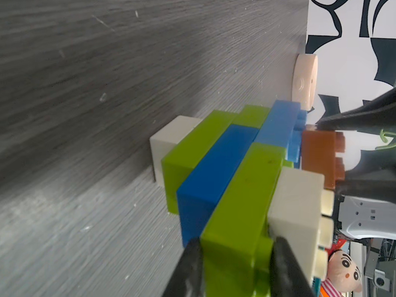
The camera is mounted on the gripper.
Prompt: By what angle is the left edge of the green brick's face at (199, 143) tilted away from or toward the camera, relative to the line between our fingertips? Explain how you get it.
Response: Normal (right, down, forward): x=-0.11, y=-0.83, z=-0.55
Line between the fingertips: x=0.99, y=0.01, z=-0.14
Result: 2° away

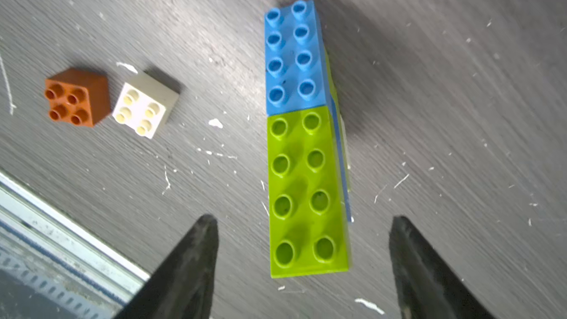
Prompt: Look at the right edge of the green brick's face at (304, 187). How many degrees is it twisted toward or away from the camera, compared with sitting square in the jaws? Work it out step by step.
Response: Normal (right, down, forward): x=-0.30, y=-0.20, z=-0.93
Line between the fingertips: x=0.99, y=0.03, z=-0.12
Result: 11° toward

